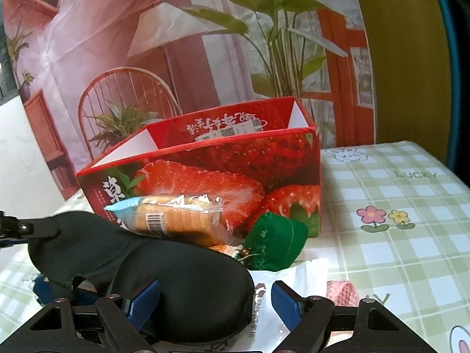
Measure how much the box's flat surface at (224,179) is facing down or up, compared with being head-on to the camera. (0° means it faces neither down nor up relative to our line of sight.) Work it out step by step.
Normal (right, down, forward): x=-0.16, y=0.44, z=-0.88
Result: down by 28 degrees
